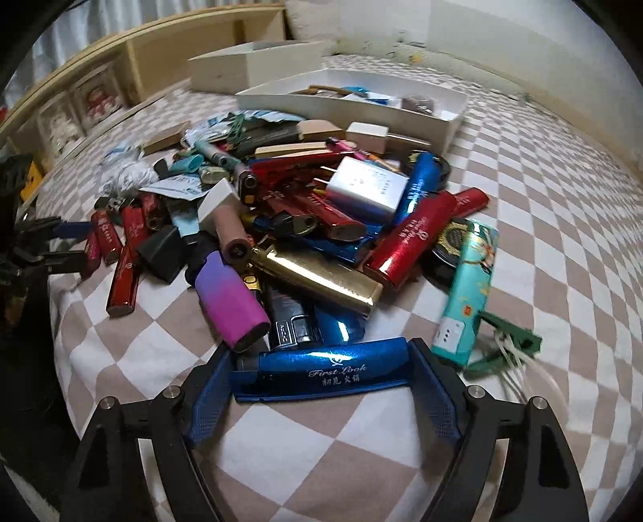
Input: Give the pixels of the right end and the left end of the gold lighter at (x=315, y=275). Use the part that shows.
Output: (x=378, y=301) and (x=252, y=249)
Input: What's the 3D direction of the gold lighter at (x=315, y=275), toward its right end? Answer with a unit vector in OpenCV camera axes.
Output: x=0.88, y=0.35, z=-0.31
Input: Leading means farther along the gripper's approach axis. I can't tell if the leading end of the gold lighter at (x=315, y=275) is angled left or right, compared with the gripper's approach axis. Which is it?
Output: left
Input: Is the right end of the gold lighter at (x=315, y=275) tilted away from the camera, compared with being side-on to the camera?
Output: no
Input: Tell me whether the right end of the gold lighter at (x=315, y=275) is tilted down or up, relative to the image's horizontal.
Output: down
